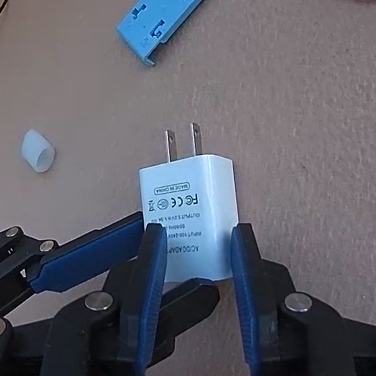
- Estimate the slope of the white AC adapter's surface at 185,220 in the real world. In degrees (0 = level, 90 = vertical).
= 3°
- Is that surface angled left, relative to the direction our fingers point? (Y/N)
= Y
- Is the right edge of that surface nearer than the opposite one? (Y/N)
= Y
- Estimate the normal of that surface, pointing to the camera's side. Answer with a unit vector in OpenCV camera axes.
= (-0.54, -0.10, -0.83)
